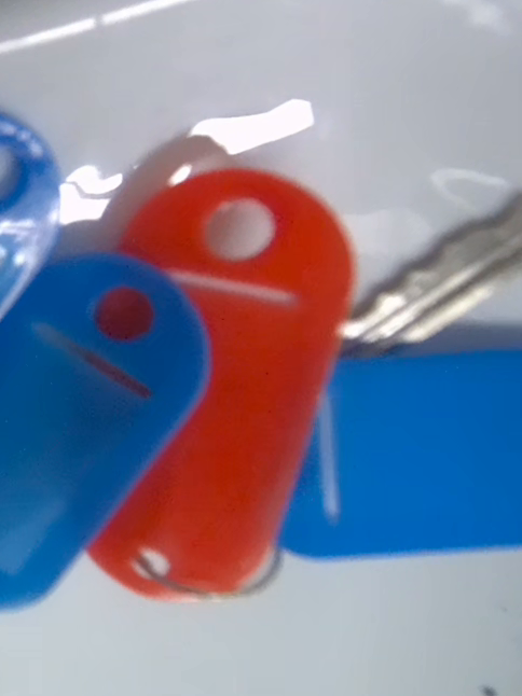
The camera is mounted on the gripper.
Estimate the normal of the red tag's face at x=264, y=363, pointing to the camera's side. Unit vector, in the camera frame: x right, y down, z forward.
[0.44, 0.30, -0.85]

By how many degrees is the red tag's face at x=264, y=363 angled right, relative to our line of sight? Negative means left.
28

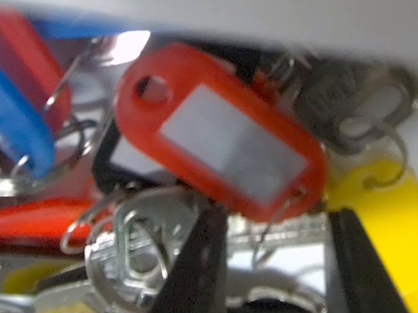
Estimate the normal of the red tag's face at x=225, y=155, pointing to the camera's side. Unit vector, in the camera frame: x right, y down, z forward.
[-0.01, 0.55, -0.83]

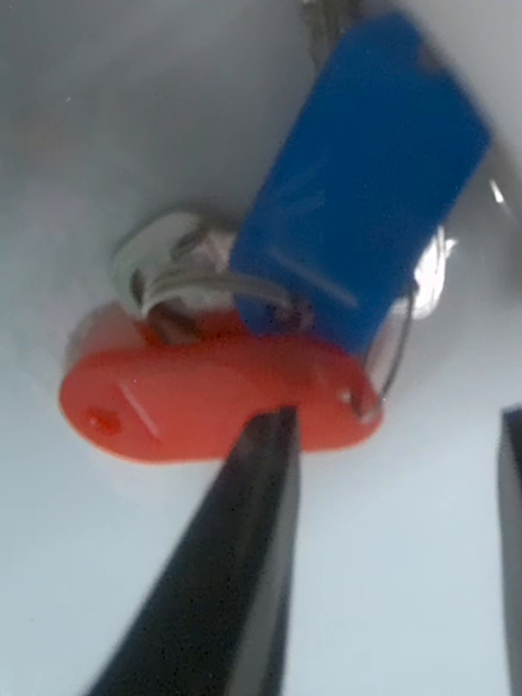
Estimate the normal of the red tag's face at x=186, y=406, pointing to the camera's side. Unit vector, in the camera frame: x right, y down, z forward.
[-0.29, 0.70, -0.65]

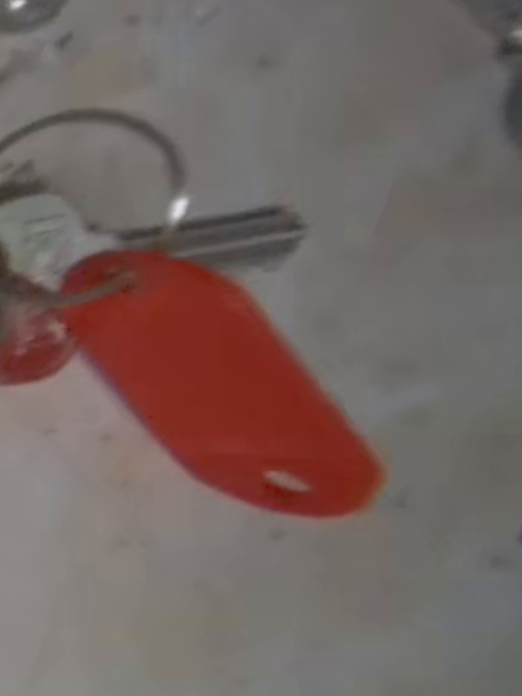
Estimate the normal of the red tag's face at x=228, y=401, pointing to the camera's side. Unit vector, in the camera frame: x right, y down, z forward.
[0.74, 0.01, -0.68]

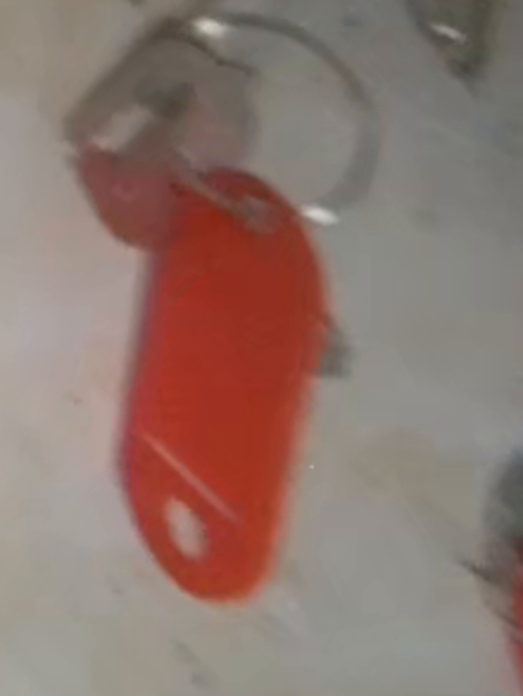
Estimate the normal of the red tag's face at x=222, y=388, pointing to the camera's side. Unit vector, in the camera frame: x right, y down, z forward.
[0.60, 0.44, -0.67]

